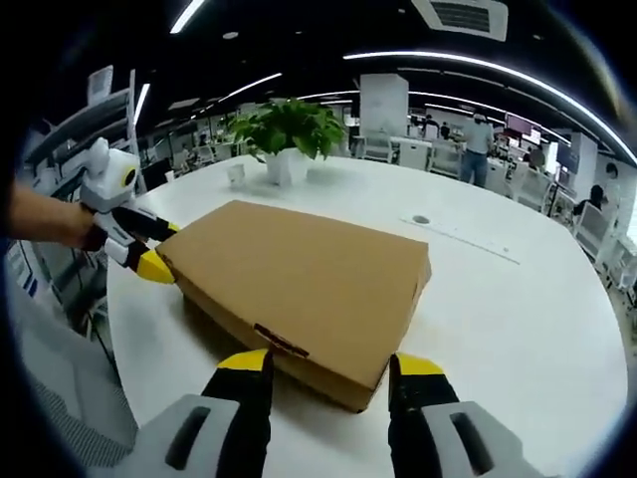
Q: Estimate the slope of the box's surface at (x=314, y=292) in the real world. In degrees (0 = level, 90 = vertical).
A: 3 degrees
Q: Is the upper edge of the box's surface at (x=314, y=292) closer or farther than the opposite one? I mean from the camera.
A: farther
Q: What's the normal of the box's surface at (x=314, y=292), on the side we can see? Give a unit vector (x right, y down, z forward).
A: [-0.06, -0.82, -0.56]
